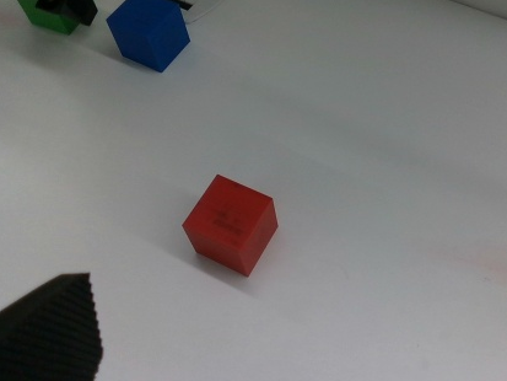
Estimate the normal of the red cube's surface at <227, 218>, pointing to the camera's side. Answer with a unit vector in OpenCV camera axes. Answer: (-0.15, -0.37, -0.91)
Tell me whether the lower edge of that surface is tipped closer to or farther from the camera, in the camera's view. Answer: Closer to the camera
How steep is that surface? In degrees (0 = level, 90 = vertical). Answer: 6°
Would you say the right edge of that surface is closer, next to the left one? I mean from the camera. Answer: Yes
